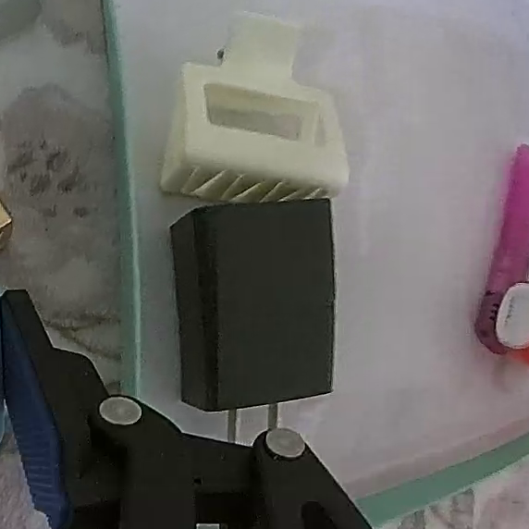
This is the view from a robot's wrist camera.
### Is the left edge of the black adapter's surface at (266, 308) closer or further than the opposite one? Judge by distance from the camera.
closer

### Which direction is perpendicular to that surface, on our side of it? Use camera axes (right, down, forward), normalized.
(0.42, -0.09, -0.90)

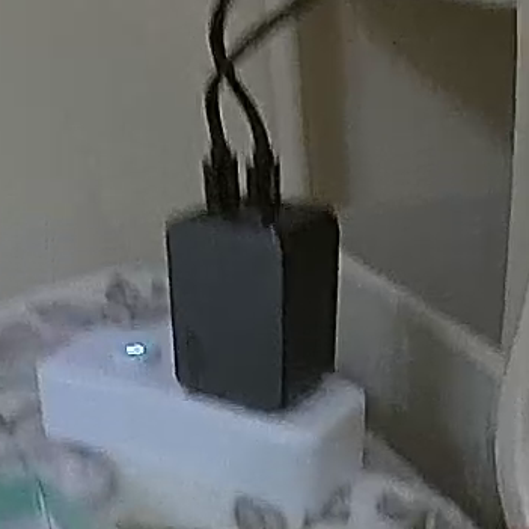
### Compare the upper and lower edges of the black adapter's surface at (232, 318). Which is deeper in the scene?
lower

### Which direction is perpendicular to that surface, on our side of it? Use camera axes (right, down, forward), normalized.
(-0.43, 0.31, -0.85)

